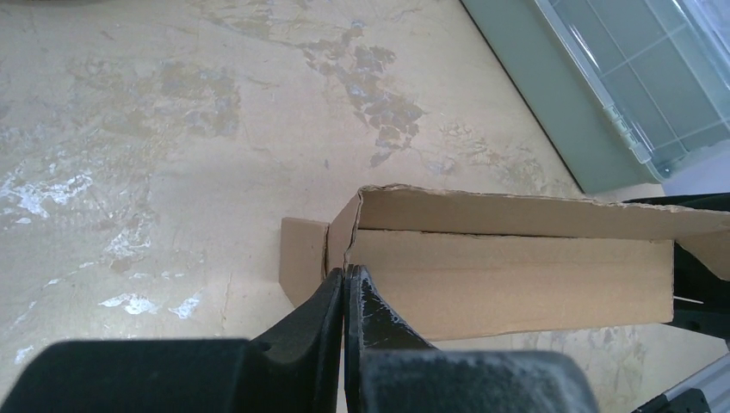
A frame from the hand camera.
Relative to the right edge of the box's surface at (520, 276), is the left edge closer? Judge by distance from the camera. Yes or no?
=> yes
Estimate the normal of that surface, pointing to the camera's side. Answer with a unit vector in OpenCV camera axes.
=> x=0.32, y=0.00, z=-0.95
